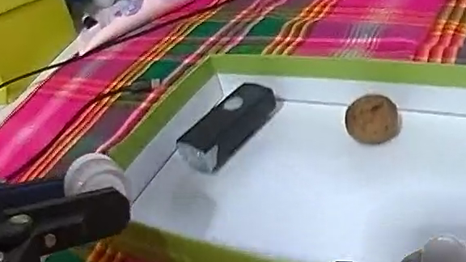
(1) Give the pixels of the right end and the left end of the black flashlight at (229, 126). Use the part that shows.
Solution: (271, 89) and (187, 163)
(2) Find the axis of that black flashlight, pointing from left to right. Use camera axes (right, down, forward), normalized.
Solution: (0.67, -0.58, 0.47)
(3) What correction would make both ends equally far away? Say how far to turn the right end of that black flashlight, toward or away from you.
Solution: Turn it 28° toward me.
